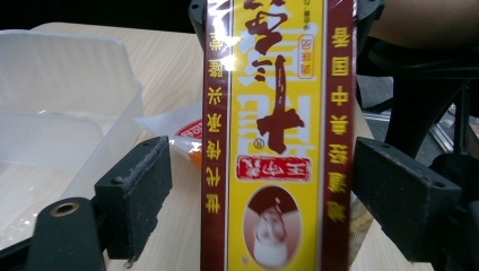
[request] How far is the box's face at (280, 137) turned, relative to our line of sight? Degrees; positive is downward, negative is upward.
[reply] 0
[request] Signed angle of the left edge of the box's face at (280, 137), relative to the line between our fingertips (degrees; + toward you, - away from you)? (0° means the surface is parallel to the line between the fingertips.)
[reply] -6
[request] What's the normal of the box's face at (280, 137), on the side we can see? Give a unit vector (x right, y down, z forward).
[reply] (-0.11, 0.00, -0.99)
